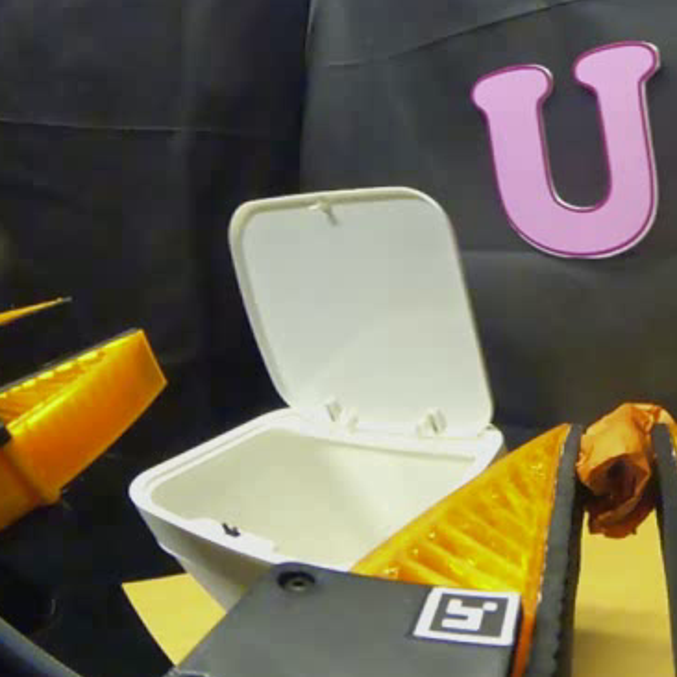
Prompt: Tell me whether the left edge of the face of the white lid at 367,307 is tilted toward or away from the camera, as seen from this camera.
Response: away

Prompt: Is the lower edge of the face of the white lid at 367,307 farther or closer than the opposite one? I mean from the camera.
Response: farther

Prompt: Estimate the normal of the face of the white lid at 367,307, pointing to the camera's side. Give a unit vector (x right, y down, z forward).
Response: [-0.57, 0.32, -0.76]

